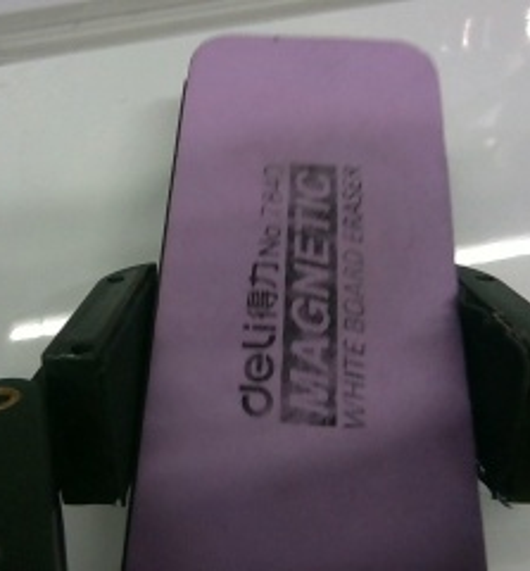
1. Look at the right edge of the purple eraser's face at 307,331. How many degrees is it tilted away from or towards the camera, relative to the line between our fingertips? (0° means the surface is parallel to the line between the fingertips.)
0 deg
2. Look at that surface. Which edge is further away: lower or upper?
upper
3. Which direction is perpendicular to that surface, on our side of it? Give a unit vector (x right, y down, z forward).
[0.03, -0.31, -0.95]
